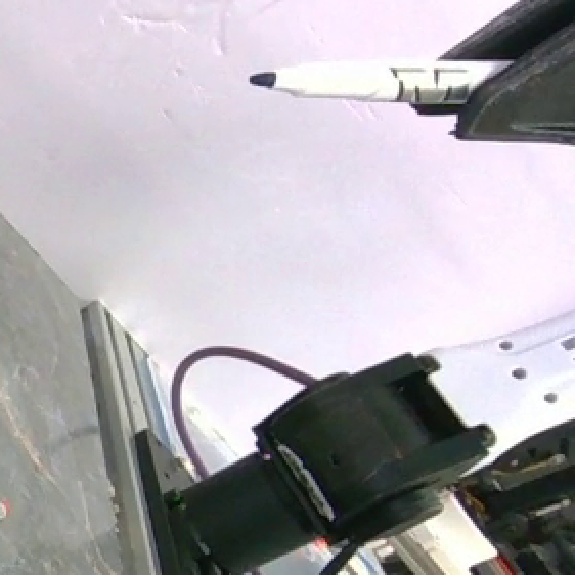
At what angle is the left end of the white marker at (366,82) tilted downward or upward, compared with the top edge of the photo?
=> 1 degree up
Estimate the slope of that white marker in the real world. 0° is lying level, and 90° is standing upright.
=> 36 degrees
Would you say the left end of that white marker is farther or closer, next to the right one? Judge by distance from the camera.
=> Closer
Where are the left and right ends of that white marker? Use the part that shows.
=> (249,79) and (500,83)
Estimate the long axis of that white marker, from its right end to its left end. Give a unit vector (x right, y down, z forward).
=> (-0.78, -0.04, -0.63)
